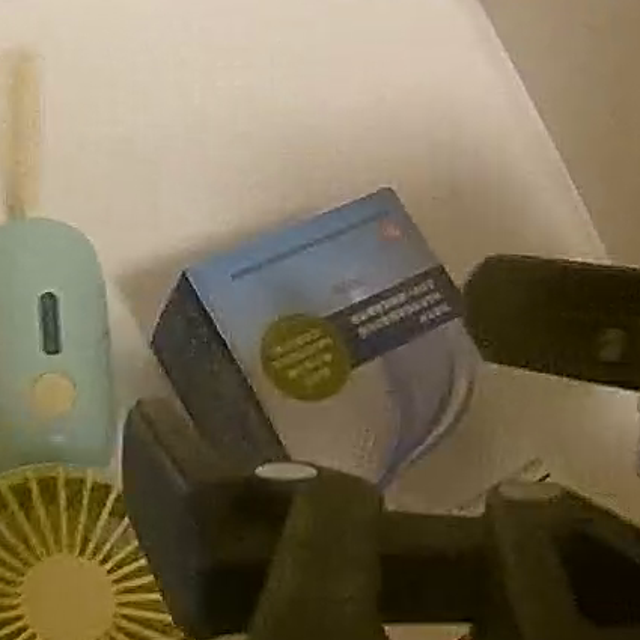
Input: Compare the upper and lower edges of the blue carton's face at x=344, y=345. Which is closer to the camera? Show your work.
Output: Normal (right, down, forward): (0.33, -0.44, -0.84)
Result: lower
